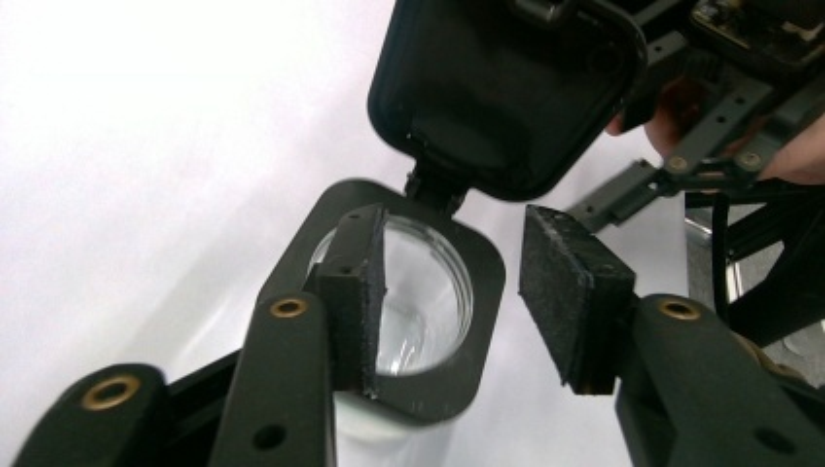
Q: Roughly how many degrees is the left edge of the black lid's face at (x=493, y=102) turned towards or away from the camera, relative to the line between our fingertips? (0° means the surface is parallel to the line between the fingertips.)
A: Away by 19 deg
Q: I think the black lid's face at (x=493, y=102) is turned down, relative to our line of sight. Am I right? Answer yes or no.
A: Yes
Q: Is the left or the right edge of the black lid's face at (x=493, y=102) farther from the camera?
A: Left
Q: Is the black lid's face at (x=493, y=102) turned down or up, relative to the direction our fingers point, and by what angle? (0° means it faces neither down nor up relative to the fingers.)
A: Down by 29 deg
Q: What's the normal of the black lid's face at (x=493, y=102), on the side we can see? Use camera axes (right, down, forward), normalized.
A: x=-0.32, y=0.69, z=-0.65
